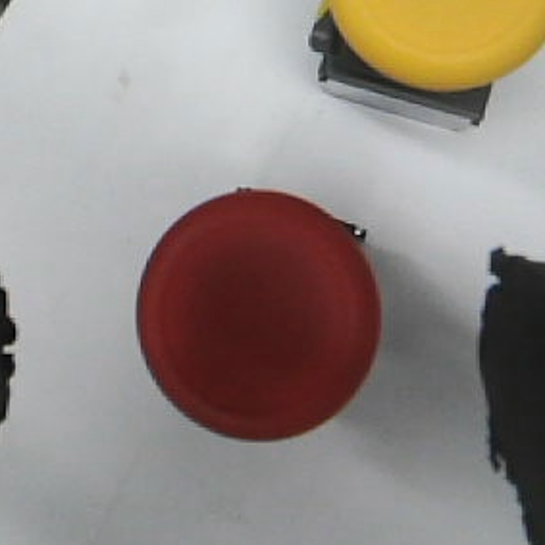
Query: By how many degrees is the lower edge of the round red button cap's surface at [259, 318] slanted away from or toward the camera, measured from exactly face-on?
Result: away from the camera by 4 degrees
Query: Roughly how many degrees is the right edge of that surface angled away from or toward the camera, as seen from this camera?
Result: toward the camera by 5 degrees
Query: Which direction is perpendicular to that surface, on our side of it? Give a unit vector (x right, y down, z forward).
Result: (-0.07, 0.02, -1.00)
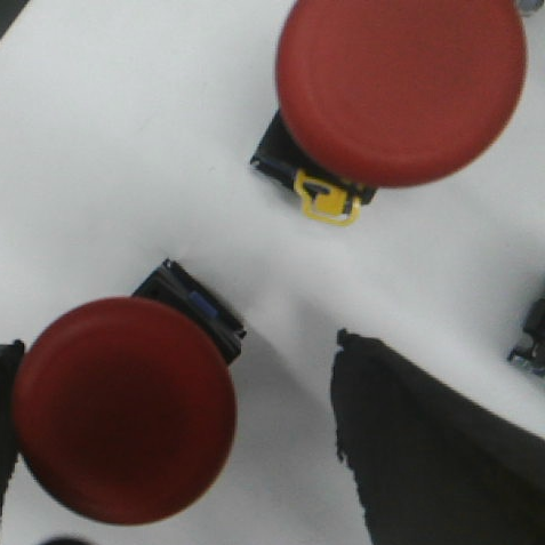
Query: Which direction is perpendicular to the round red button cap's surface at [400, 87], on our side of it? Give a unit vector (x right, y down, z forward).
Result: (0.08, 0.07, -0.99)
